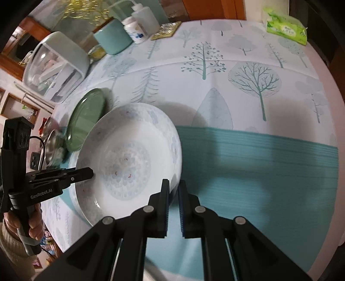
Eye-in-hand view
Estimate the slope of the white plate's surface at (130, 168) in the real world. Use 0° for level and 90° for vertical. 2°
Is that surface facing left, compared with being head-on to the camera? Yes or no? Yes
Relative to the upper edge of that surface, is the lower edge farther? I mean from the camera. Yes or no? No
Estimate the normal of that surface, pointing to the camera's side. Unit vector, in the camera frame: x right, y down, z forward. (-0.34, -0.33, -0.88)
